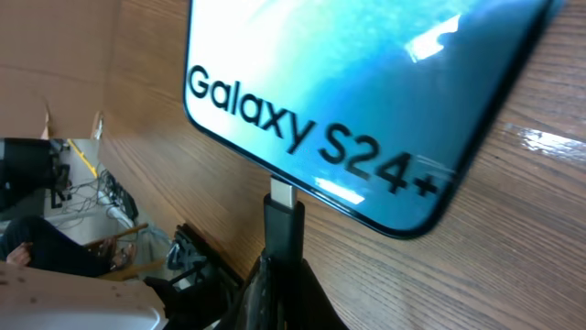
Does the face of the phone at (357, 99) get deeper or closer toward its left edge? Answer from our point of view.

Deeper

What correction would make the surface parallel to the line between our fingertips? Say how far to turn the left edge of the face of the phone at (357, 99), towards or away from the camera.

Turn it 30 degrees towards the camera

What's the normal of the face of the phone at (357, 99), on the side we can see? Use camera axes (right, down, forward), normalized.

x=-0.49, y=0.22, z=-0.84

